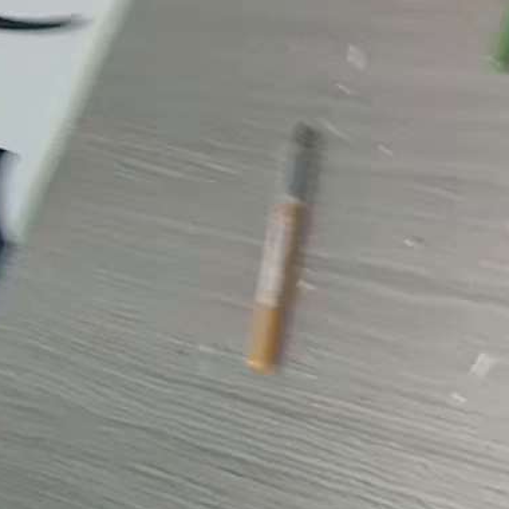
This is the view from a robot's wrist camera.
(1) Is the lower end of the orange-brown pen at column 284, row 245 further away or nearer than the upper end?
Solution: nearer
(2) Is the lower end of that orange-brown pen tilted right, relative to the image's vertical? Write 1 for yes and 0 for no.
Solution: 0
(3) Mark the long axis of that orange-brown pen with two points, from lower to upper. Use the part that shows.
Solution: column 257, row 370 and column 309, row 124
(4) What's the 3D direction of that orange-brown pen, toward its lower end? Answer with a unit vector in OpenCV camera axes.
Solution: [-0.15, 0.95, -0.29]
